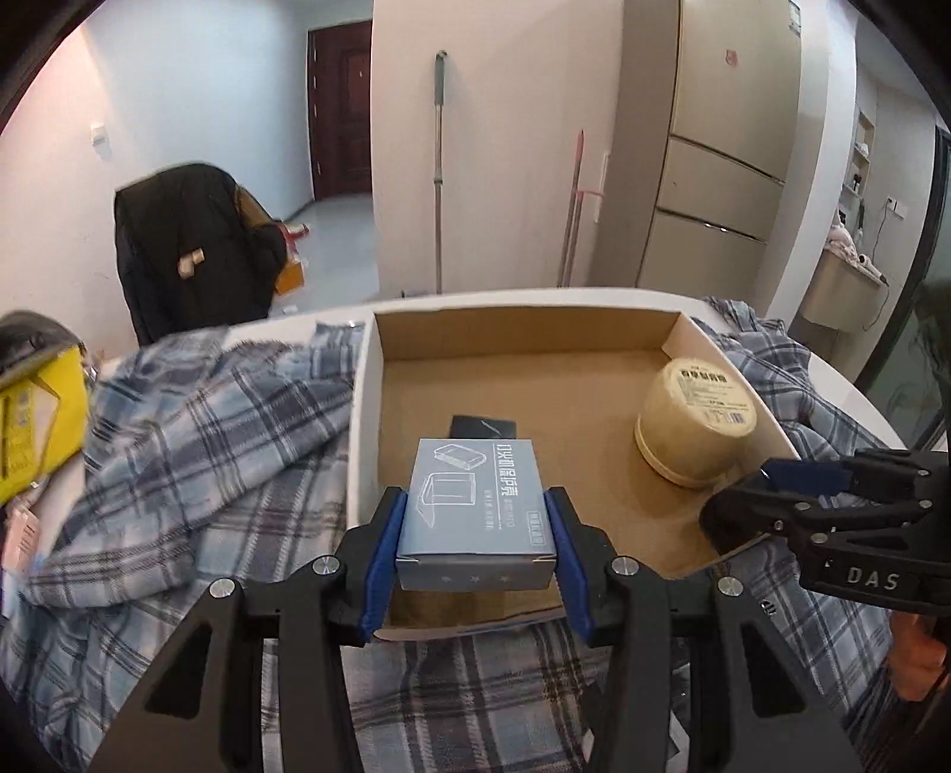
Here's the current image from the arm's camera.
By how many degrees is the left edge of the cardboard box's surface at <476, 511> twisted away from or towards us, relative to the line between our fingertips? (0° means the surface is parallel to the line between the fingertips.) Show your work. Normal (right, down, forward): x=0.02, y=-0.91, z=-0.42
Line between the fingertips: x=1.00, y=0.01, z=0.01
Result: Towards by 1 deg
